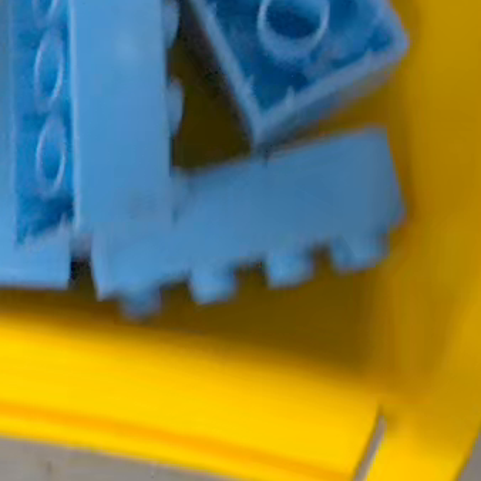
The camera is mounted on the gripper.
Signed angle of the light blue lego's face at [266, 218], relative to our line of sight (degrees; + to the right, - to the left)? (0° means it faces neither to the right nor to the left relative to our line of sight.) 5
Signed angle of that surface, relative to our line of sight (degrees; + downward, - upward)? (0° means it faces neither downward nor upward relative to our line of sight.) -4
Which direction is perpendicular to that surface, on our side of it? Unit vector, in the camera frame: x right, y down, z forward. x=0.06, y=-0.04, z=-1.00
